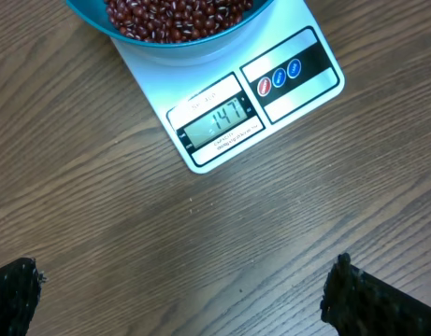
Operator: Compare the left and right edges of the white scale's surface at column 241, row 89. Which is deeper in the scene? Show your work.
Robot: Normal (right, down, forward): [0.09, 0.13, -0.99]
Result: right
